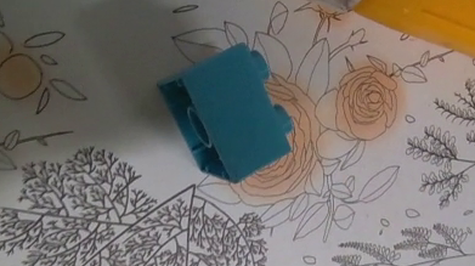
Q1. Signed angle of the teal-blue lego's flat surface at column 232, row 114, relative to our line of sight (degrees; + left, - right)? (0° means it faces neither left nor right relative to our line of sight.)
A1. -19

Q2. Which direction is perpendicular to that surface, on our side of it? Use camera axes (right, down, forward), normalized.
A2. [0.33, 0.02, -0.94]

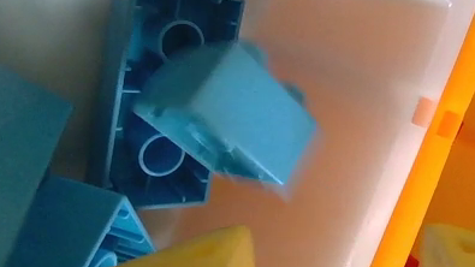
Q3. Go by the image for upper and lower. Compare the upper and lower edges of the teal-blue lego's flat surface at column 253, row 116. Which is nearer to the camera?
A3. Lower

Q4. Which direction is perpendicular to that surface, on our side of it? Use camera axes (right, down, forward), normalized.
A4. [0.35, -0.14, -0.92]

